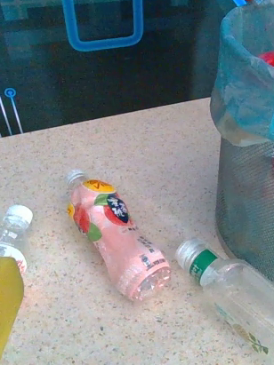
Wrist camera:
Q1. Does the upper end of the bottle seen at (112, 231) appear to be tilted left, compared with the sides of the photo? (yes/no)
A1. Yes.

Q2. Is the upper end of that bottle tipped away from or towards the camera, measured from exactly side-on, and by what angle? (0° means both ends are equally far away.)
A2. 32° away.

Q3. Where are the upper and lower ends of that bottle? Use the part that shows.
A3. (74, 170) and (152, 295)

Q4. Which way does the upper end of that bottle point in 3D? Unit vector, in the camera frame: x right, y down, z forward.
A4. [-0.50, -0.66, 0.57]

